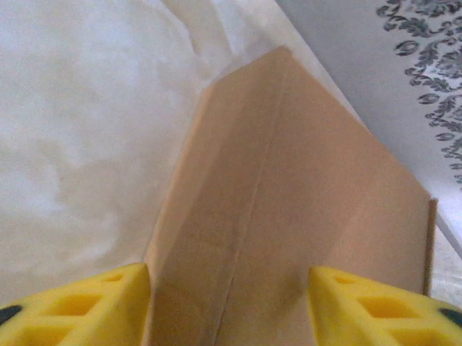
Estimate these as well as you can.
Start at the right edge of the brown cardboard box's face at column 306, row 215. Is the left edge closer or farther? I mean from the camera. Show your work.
Normal (right, down, forward): x=0.62, y=-0.07, z=-0.78
Result: closer

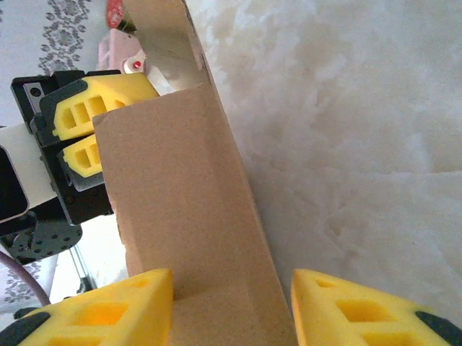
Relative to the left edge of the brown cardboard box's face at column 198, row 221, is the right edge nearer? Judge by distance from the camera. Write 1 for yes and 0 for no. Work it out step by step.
Normal (right, down, forward): x=-0.10, y=-0.19, z=-0.98
Result: 1

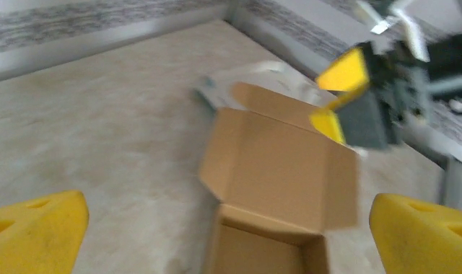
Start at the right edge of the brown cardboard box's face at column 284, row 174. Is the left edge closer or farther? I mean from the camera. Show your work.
Normal (right, down, forward): x=0.20, y=-0.39, z=-0.90
Result: closer

